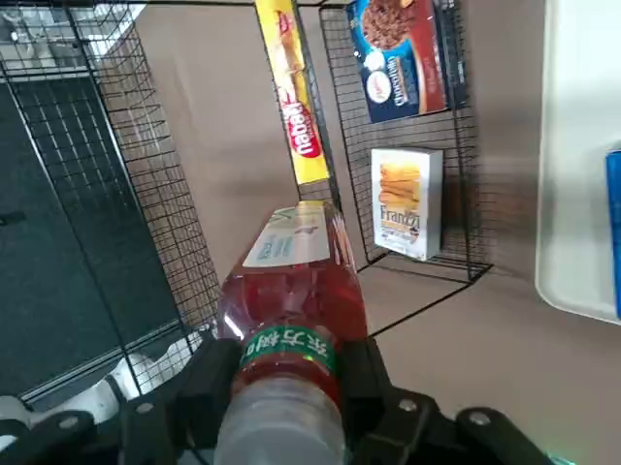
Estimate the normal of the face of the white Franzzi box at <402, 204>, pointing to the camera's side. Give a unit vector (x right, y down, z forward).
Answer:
x=-0.74, y=0.32, z=-0.59
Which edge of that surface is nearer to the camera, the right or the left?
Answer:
Right
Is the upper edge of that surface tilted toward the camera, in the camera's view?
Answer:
Yep
